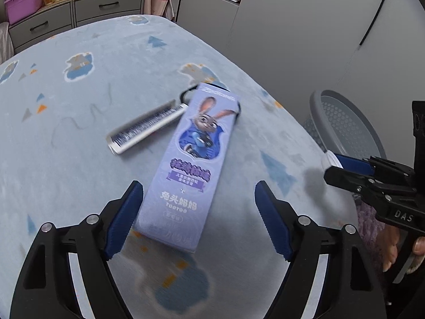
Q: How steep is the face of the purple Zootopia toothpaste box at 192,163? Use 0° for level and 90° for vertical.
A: 5°.
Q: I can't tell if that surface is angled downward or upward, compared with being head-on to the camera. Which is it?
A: Up.
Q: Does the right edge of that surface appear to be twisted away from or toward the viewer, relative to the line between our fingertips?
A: Away.
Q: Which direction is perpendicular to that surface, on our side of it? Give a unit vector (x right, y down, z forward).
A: [0.23, -0.41, -0.88]
